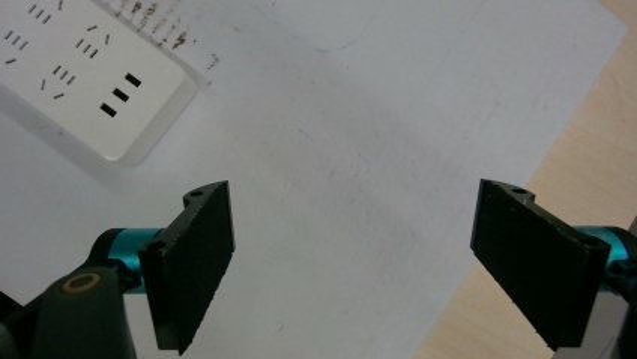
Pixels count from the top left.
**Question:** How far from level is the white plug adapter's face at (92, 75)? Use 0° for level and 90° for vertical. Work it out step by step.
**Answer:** Normal (right, down, forward): x=0.10, y=-0.07, z=-0.99
Up: x=0.09, y=-0.07, z=-0.99
Result: 1°

